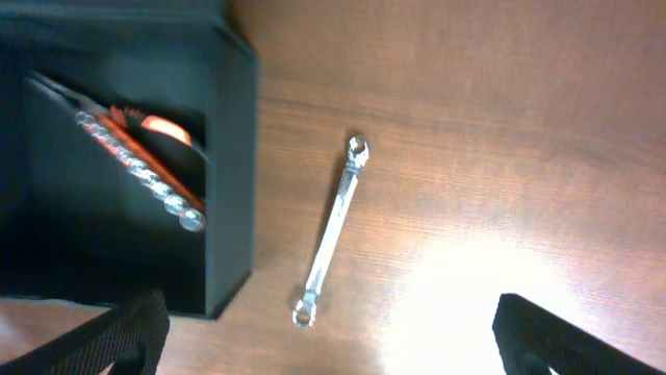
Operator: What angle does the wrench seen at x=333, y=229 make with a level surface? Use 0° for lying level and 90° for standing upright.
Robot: 0 deg
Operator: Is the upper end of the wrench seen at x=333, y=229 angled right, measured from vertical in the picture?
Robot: Yes
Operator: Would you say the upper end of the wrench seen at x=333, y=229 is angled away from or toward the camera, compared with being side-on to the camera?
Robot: Toward
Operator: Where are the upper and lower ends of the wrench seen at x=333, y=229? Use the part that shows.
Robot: x=363, y=136 and x=300, y=327
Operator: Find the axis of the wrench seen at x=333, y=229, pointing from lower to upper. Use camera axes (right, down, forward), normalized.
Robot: [0.31, -0.94, -0.16]
